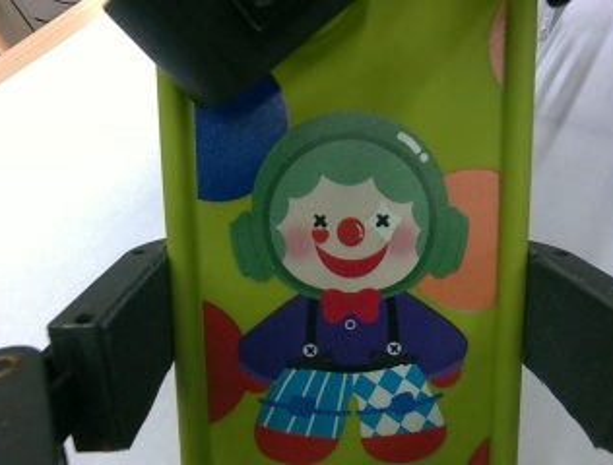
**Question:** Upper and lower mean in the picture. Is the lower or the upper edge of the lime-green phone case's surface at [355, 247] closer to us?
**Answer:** Upper.

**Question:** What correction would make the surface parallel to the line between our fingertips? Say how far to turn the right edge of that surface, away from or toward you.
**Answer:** Turn it toward me by 1 deg.

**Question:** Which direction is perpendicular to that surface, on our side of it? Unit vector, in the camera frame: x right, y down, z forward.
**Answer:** [0.01, 0.13, -0.99]

